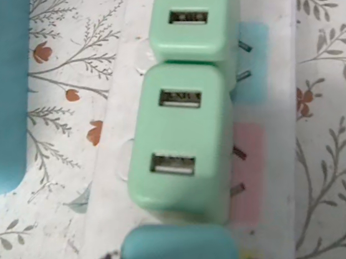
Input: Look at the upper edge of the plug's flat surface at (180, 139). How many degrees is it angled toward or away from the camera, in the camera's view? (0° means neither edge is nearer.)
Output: 14° away
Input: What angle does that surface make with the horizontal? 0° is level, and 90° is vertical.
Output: 1°
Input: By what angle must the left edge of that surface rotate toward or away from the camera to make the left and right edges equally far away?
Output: turn it 10° toward the camera
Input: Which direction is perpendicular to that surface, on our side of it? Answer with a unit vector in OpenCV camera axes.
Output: x=-0.19, y=-0.26, z=-0.95
